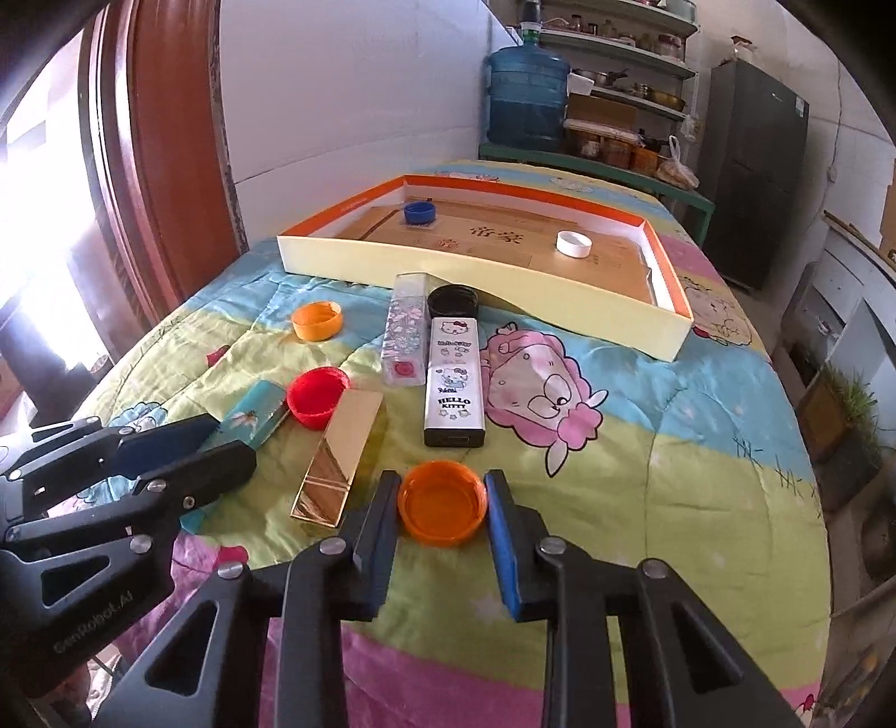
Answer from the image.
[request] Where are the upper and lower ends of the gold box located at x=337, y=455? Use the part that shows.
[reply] x=366, y=385 and x=311, y=526
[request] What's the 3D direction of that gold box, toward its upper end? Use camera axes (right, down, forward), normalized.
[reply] x=0.17, y=-0.69, z=0.71
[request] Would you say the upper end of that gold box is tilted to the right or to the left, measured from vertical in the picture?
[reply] right
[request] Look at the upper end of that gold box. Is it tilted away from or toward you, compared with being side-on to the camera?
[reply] away
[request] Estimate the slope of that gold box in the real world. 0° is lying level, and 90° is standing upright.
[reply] 2 degrees
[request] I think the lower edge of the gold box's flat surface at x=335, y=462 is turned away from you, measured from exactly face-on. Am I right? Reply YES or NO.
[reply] NO
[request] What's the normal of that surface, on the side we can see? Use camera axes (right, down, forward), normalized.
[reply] x=0.01, y=-0.72, z=-0.70
